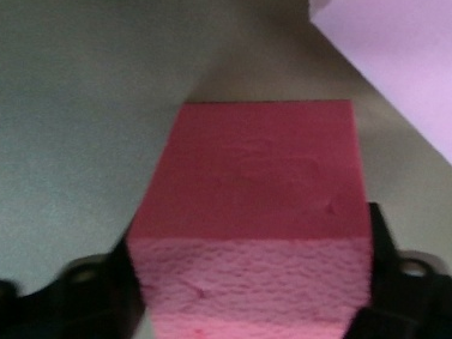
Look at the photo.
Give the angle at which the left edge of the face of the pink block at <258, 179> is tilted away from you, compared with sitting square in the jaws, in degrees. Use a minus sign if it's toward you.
2
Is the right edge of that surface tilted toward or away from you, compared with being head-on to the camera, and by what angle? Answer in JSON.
{"direction": "toward", "degrees": 6}
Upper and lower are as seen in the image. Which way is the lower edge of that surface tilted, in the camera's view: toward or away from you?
toward
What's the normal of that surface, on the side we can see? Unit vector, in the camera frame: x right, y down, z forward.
[-0.12, -0.73, -0.67]
